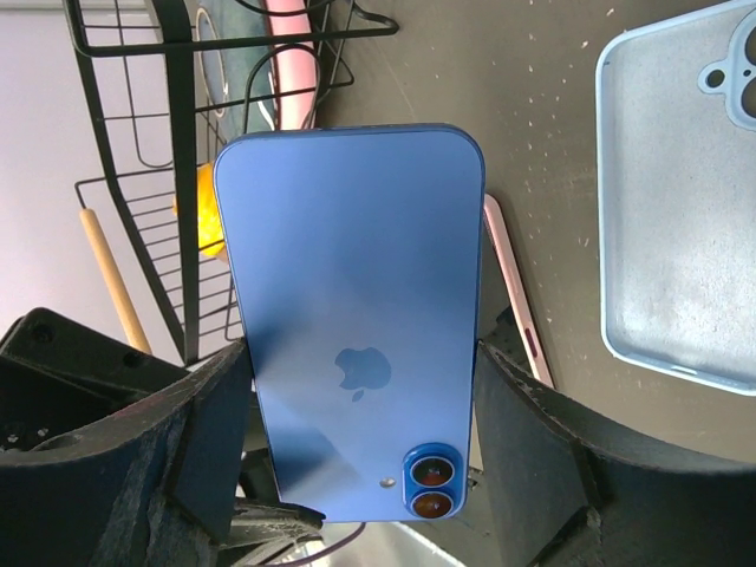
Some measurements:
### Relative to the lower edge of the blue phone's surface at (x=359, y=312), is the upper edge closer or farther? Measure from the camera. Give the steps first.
Normal (right, down, forward): (0.01, 0.43, -0.90)
Result: closer

